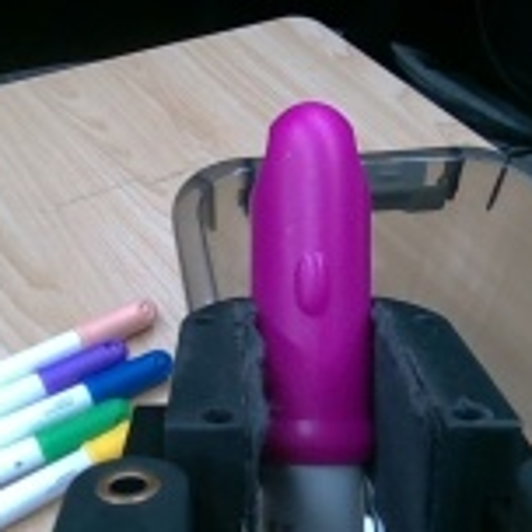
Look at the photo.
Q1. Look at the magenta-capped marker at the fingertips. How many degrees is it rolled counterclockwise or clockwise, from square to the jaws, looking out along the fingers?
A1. 1 degree CCW

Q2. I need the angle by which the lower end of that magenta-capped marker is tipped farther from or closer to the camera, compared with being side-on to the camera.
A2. 13 degrees closer

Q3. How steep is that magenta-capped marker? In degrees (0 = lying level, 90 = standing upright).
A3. 32 degrees

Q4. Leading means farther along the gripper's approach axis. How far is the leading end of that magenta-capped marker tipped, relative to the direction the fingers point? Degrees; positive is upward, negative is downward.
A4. 61

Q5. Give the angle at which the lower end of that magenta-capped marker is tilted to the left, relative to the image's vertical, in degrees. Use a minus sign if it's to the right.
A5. -1

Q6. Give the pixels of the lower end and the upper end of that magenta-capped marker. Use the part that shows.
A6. <319, 464> and <311, 102>

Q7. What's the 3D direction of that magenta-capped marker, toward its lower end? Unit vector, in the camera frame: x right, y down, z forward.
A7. x=0.01, y=0.97, z=-0.24

